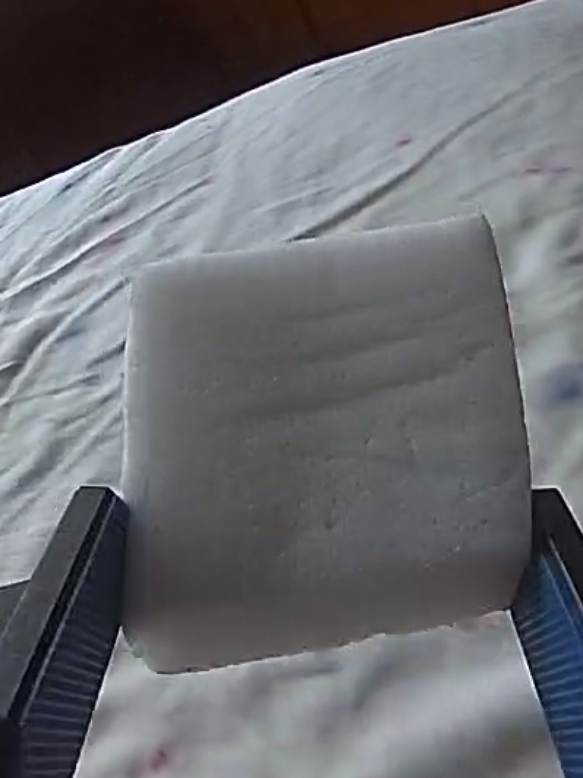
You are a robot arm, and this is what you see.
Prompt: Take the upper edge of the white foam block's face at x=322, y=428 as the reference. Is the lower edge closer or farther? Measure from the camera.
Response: Closer.

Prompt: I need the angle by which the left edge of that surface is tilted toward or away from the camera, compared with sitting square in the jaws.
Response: Away from the camera by 8°.

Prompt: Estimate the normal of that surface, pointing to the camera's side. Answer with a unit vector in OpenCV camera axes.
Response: [-0.15, -0.44, -0.89]

